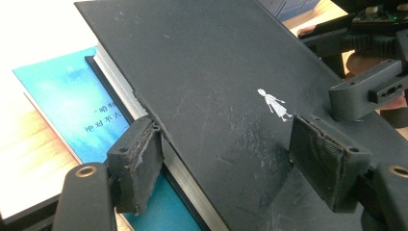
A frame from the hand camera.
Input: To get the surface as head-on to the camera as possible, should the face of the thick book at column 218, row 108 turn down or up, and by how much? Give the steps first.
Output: Normal (right, down, forward): x=0.28, y=-0.48, z=-0.83
Result: Turn it down by 32 deg
